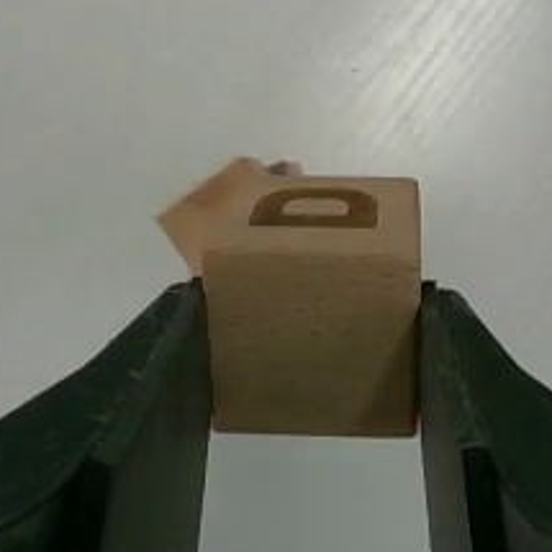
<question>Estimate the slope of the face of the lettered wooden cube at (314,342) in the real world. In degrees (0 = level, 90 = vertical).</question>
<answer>20 degrees</answer>
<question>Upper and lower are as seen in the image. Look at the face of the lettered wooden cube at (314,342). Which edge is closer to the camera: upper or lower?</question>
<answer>upper</answer>
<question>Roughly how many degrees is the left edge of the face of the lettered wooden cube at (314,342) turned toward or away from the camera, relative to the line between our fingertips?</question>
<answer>away by 4 degrees</answer>
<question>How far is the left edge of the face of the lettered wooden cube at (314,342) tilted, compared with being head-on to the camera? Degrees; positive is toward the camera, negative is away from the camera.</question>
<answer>-6</answer>
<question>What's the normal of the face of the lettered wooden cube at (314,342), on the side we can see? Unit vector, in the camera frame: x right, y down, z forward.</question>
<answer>[-0.13, 0.43, -0.89]</answer>
